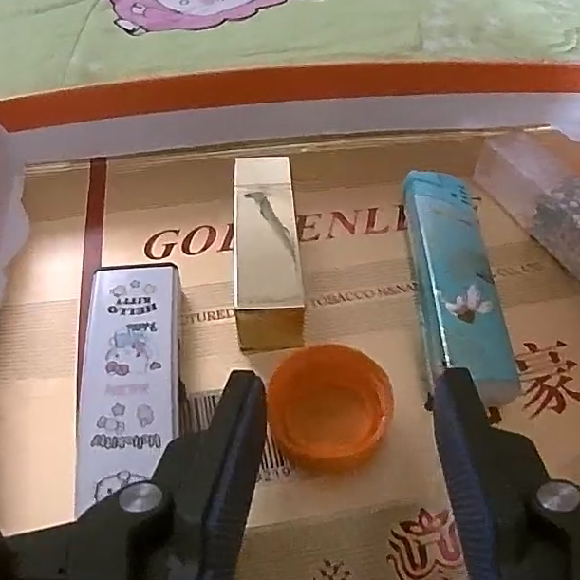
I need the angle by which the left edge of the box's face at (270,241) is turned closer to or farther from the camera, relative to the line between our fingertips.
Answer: 6° closer.
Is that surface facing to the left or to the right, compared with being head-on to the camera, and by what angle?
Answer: 1° right.
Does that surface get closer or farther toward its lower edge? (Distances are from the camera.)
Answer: Closer.
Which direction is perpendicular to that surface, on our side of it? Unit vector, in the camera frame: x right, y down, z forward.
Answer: (0.04, -0.62, -0.79)
